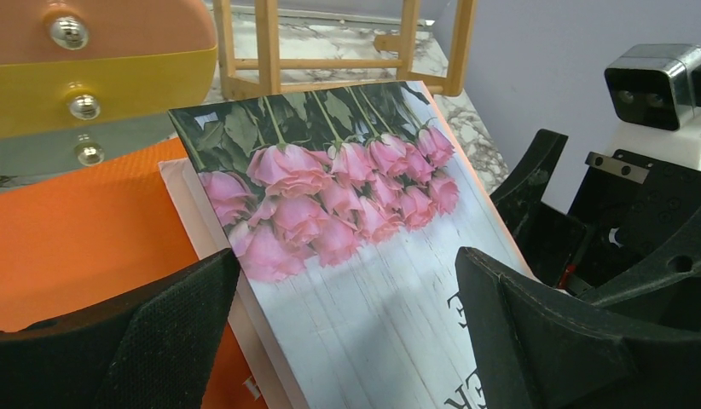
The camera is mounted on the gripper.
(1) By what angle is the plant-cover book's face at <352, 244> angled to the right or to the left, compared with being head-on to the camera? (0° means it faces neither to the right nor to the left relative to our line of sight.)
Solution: 32 degrees to the right
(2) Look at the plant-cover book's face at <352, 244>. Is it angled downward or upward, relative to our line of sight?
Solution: upward
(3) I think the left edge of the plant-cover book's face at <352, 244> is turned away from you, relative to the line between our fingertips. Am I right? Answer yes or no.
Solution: no
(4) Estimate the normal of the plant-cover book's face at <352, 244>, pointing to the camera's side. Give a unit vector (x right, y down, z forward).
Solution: (0.50, -0.40, -0.77)
